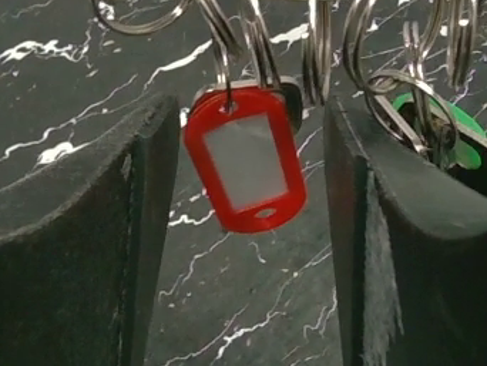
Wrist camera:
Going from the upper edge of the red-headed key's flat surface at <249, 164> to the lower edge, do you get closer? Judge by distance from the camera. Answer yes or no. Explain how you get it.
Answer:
Normal (right, down, forward): x=0.03, y=0.58, z=-0.81
Result: no
